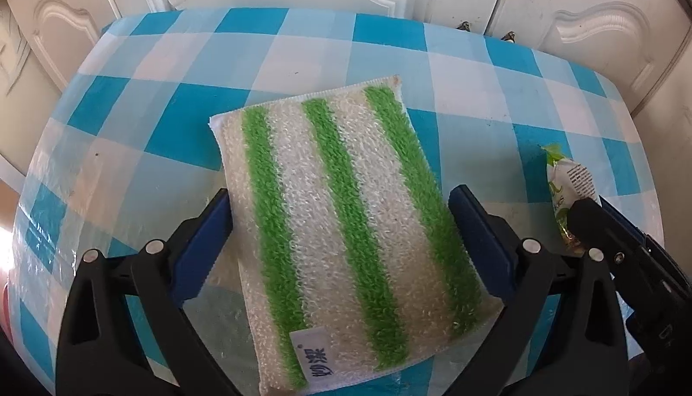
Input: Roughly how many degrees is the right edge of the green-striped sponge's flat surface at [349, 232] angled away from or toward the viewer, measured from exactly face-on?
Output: away from the viewer by 5°
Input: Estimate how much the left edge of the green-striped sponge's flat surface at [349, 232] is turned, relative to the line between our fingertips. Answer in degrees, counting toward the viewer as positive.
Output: 3
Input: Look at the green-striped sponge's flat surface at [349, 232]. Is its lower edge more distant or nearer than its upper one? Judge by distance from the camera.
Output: nearer
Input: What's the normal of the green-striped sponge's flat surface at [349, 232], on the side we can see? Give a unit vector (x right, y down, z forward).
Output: x=0.08, y=-0.29, z=-0.95
